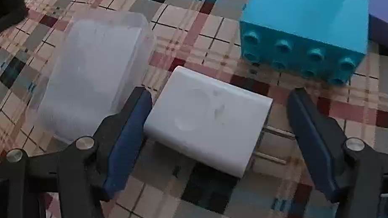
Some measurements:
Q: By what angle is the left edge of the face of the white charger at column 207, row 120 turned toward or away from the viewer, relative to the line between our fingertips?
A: 6° away
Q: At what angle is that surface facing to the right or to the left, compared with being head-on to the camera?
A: 8° left
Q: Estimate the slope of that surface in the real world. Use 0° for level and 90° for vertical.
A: 4°
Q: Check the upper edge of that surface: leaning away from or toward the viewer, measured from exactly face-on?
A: Away
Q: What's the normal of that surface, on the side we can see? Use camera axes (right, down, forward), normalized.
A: x=-0.18, y=-0.29, z=-0.94
